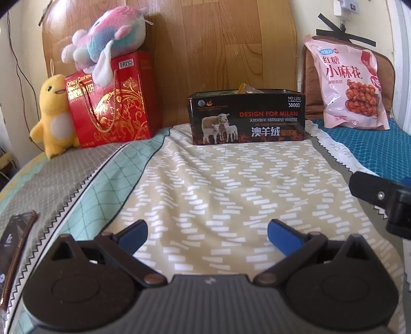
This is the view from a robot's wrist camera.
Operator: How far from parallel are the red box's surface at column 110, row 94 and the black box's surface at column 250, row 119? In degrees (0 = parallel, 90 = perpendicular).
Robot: 4 degrees
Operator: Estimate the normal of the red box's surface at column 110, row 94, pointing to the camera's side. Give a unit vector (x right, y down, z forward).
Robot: x=-0.03, y=0.48, z=-0.88
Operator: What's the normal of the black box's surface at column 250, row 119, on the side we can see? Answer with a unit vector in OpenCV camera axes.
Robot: x=-0.08, y=0.44, z=-0.89
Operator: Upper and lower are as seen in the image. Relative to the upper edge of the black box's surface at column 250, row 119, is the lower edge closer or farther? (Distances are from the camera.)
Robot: farther
